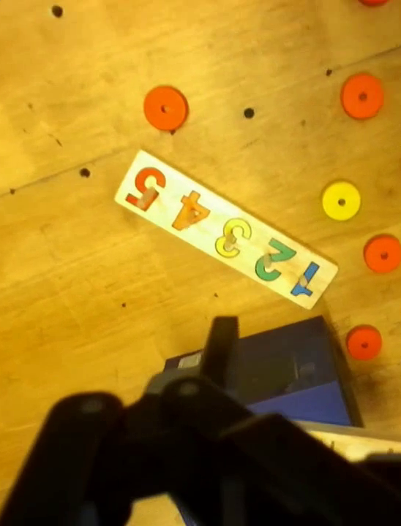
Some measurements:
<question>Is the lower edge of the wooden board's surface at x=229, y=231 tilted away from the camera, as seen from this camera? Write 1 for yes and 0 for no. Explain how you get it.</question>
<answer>Normal (right, down, forward): (-0.10, 0.35, -0.93)
Result: 1</answer>
